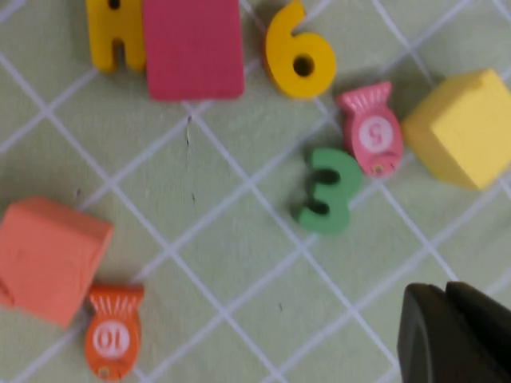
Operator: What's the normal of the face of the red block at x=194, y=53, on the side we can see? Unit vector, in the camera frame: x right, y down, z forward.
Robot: (0.11, 0.04, -0.99)
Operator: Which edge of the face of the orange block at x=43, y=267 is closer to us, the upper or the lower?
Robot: the upper edge
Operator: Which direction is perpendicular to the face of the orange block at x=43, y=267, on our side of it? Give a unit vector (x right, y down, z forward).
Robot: (0.15, 0.11, -0.98)
